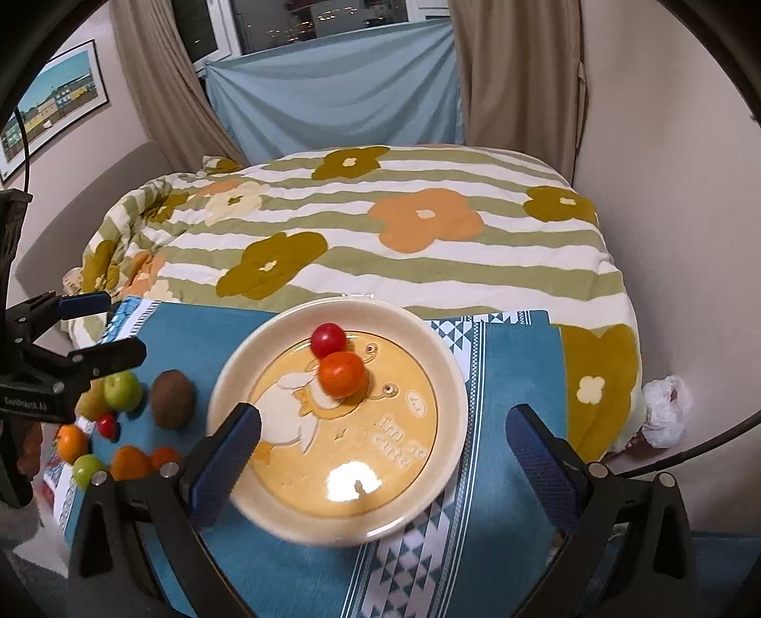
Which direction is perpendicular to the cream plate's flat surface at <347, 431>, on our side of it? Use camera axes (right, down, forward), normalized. x=-0.14, y=-0.64, z=-0.75
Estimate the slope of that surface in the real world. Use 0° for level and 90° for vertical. 2 deg
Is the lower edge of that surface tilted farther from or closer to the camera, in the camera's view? Closer to the camera
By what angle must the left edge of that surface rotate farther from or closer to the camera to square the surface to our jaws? Turn it 8 deg closer to the camera
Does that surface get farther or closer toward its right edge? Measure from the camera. Closer
